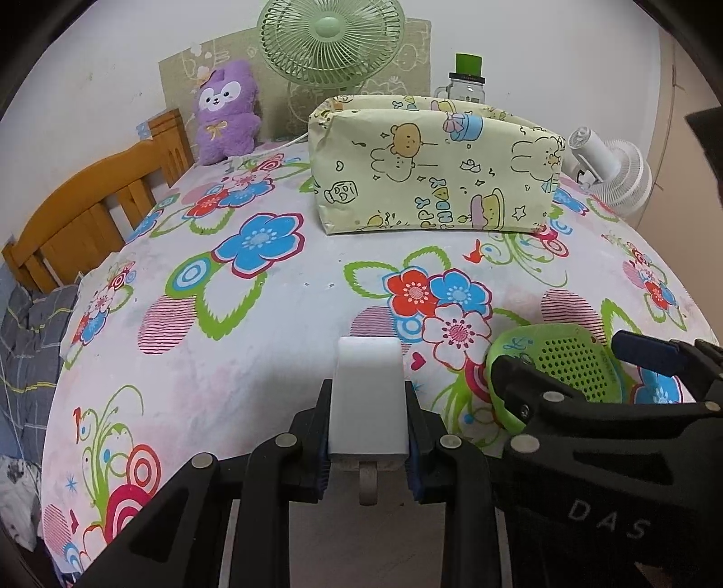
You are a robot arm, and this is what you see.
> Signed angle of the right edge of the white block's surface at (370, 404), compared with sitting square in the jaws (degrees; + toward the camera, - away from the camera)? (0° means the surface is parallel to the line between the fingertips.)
1
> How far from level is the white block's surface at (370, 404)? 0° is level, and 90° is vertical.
4°
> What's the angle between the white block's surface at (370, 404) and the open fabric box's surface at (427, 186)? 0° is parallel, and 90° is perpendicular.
89°
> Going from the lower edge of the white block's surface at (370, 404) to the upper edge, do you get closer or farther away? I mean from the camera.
Farther away
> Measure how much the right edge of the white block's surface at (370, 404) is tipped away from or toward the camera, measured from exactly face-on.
Away by 1°
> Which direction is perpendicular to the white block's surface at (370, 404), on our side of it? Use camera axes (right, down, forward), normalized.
[-0.01, -0.66, -0.75]
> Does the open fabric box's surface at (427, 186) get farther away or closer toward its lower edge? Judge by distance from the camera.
Farther away
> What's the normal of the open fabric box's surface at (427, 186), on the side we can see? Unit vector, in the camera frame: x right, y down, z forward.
[0.03, 0.74, -0.67]
